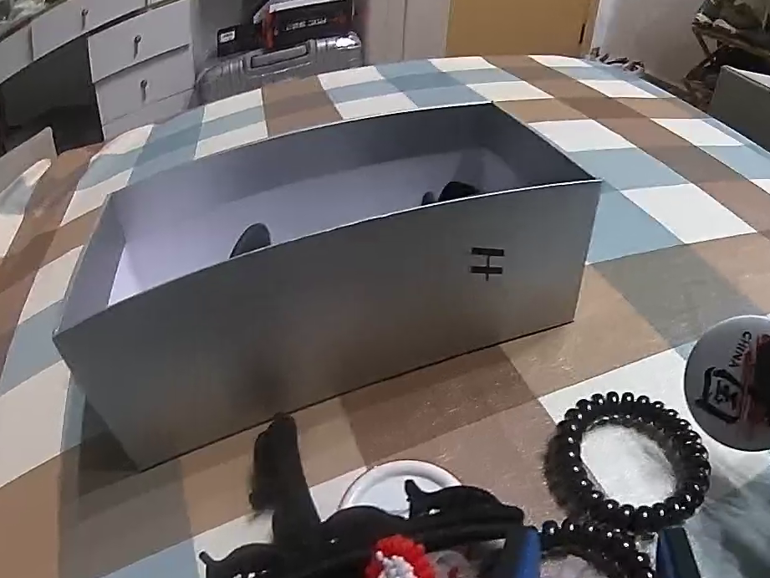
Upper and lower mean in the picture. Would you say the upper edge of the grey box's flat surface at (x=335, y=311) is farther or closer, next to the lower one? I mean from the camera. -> closer
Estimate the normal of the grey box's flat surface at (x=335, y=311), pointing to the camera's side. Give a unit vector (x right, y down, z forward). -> (0.27, 0.55, -0.79)
